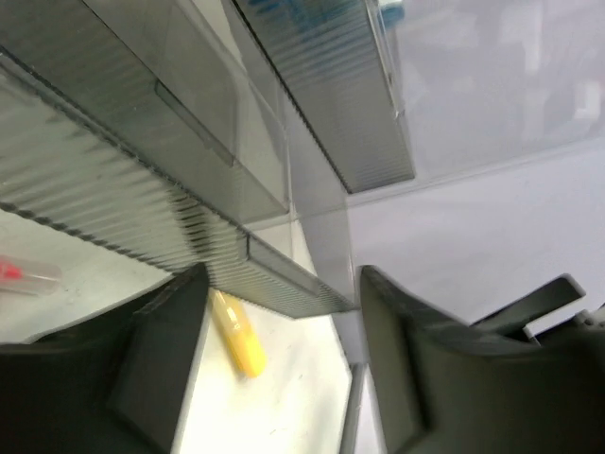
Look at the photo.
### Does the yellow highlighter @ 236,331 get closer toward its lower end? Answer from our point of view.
no

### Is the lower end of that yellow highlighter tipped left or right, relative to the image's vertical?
right

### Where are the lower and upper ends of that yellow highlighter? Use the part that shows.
258,375 and 216,289

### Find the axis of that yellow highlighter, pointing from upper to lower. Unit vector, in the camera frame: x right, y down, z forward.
x=0.39, y=0.91, z=0.16

